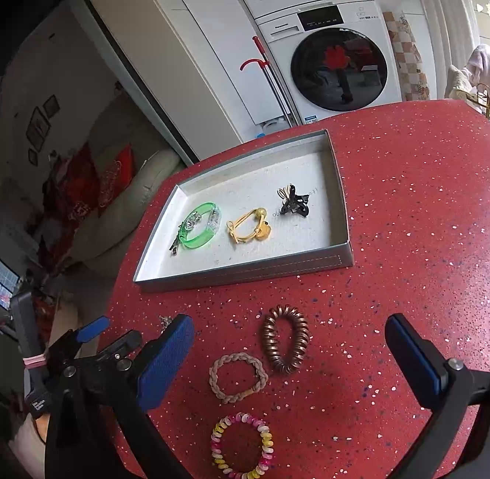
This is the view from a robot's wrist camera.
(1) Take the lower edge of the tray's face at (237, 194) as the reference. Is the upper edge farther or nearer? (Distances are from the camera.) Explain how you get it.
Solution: Normal (right, down, forward): x=-0.50, y=-0.57, z=-0.65
Result: farther
